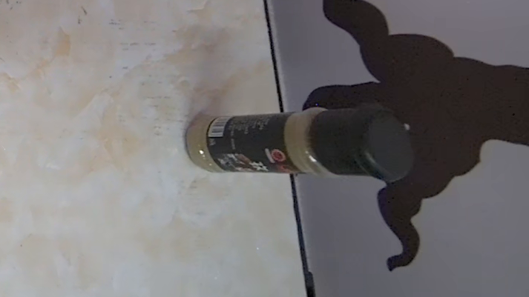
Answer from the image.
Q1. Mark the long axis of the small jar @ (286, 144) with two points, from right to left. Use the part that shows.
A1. (410, 139) and (186, 148)

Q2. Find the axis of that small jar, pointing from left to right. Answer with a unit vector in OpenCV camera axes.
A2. [0.83, -0.10, -0.54]

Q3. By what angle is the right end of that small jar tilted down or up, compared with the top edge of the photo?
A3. up by 2°

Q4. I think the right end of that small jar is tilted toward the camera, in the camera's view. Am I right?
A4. yes

